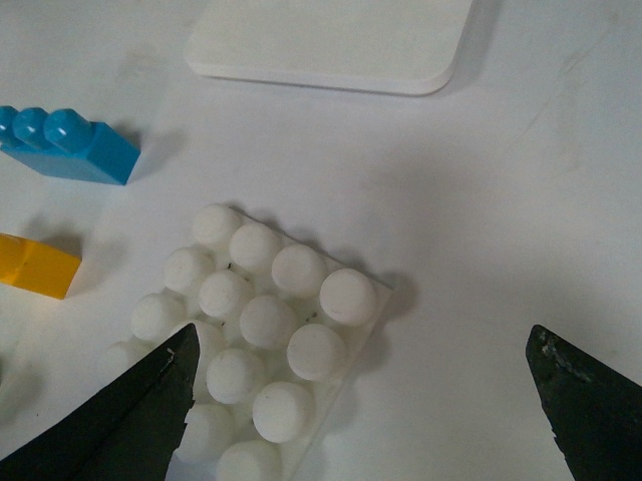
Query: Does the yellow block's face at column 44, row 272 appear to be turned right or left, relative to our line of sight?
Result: right
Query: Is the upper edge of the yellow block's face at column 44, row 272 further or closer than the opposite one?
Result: closer
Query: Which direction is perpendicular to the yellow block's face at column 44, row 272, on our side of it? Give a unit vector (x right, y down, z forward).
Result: (0.93, 0.24, -0.29)
